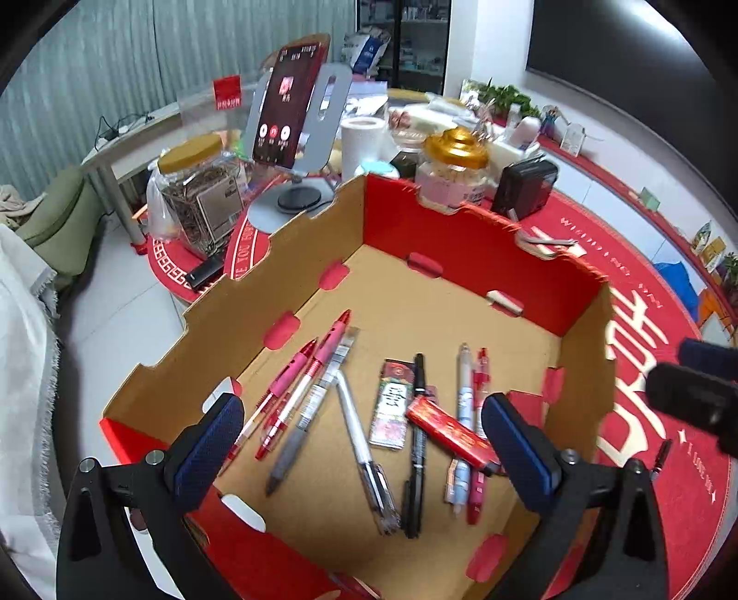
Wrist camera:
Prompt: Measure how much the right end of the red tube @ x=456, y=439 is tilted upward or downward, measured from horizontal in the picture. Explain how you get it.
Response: Ends: right x=503, y=473; left x=410, y=403
Result: down by 37 deg

